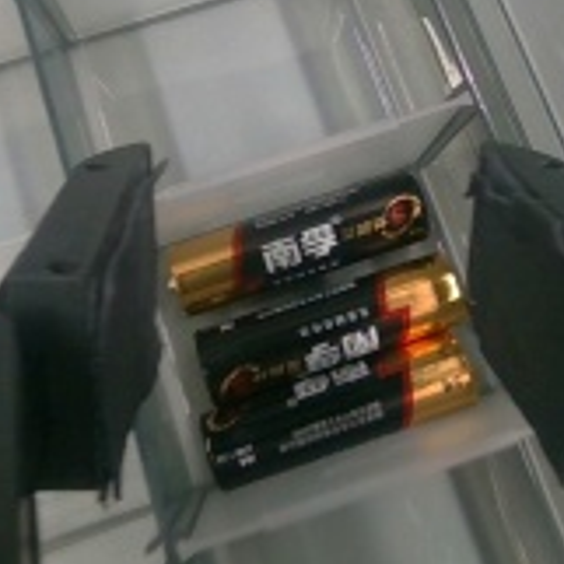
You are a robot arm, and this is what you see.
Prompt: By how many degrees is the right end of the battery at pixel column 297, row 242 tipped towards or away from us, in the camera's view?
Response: Away from us by 6°.

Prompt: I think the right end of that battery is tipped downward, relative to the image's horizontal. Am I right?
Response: Nope.

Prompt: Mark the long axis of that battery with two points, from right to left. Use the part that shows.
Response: column 425, row 200 and column 170, row 284

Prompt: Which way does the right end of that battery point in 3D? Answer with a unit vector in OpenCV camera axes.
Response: (0.95, -0.31, 0.06)

